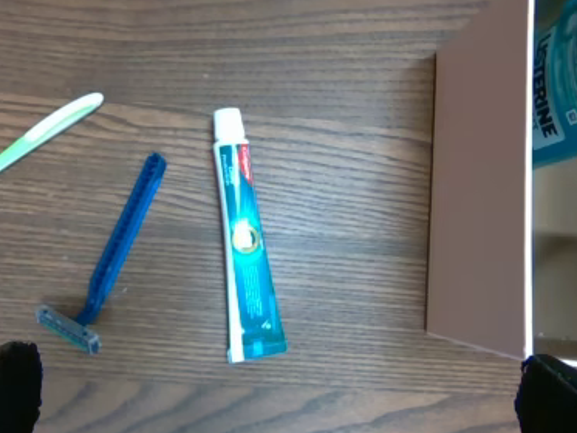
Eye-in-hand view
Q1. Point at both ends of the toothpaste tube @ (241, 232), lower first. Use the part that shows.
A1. (258, 359) and (225, 108)

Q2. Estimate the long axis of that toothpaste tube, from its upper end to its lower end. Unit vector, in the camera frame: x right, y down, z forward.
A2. x=0.14, y=0.99, z=0.02

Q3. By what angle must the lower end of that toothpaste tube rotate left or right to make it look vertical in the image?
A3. Turn it 8° left

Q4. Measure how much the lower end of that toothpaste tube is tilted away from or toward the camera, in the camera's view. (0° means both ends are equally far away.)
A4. 2° away from the camera

